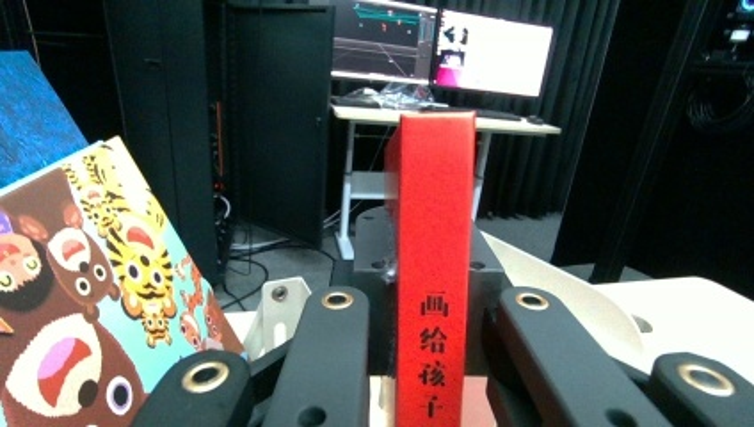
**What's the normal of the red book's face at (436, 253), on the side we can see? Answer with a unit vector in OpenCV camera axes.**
(-0.01, 0.12, -0.99)

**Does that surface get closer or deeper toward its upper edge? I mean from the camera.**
closer

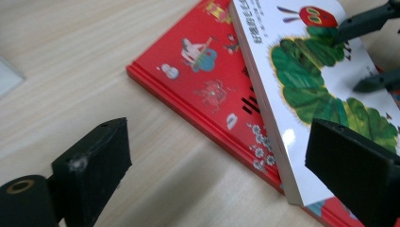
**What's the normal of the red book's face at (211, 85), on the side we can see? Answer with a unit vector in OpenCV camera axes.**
(0.24, -0.33, -0.92)

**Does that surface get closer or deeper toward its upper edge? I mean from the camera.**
deeper

